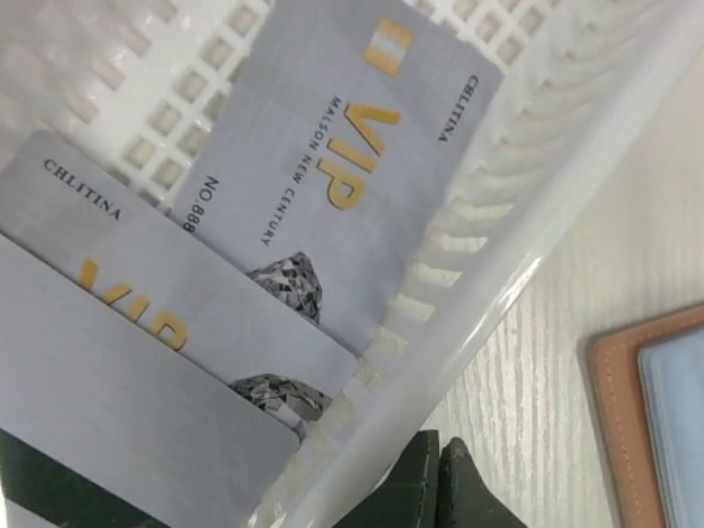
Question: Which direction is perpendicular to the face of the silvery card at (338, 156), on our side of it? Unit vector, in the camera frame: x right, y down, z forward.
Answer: [0.16, -0.04, -0.99]

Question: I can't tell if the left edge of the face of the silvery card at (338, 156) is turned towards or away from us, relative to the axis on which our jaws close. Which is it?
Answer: towards us

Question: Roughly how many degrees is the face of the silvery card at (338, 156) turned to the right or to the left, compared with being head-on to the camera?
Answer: to the right by 9°

